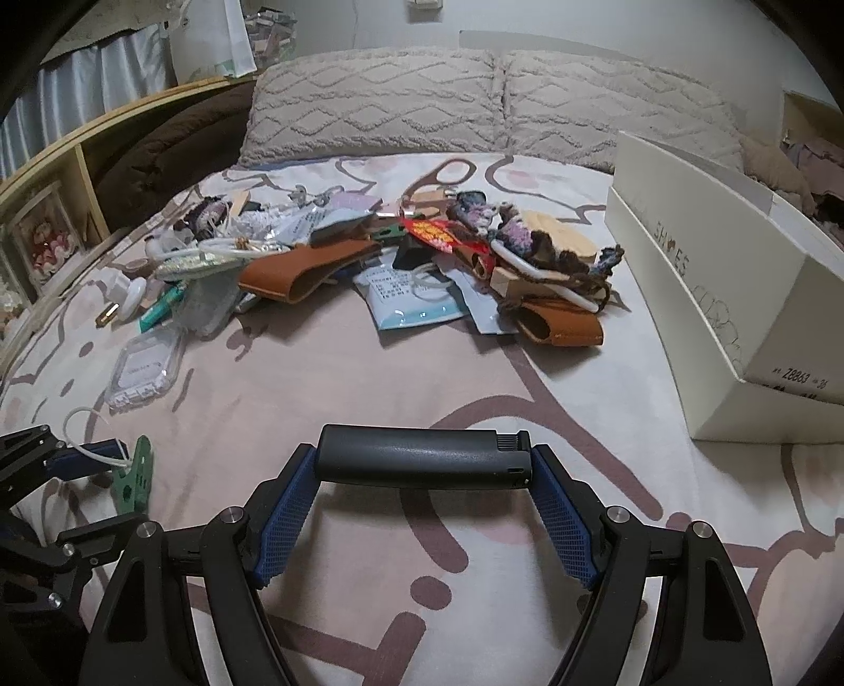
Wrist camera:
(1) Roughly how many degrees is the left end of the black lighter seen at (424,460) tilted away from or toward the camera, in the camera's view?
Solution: away by 4 degrees
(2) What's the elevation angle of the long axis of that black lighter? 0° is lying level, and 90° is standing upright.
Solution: 0 degrees
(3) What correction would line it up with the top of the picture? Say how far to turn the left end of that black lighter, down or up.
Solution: turn it down by 2 degrees
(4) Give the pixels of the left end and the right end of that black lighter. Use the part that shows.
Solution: (315,452) and (532,460)
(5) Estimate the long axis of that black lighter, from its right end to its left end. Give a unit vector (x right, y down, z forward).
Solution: x=-1.00, y=-0.01, z=0.08
